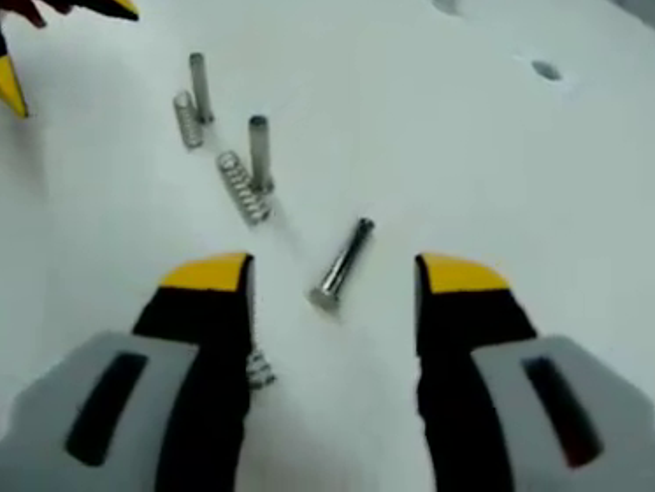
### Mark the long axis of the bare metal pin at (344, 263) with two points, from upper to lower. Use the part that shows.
(368, 218) and (319, 307)

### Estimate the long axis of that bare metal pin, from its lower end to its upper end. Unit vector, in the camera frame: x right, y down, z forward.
[0.43, -0.73, 0.52]

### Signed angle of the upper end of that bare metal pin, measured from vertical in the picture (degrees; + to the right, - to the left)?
29

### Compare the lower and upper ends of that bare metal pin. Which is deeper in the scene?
the upper end

